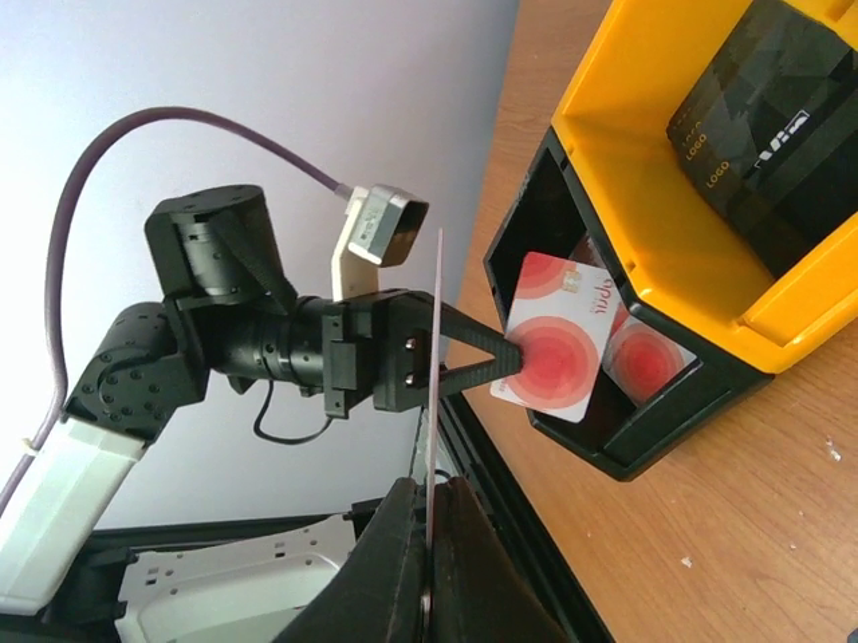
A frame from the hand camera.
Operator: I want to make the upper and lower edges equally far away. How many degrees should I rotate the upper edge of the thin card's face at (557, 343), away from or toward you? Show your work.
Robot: Normal (right, down, forward): [-0.32, 0.07, -0.94]
Result: turn it away from me by 6°
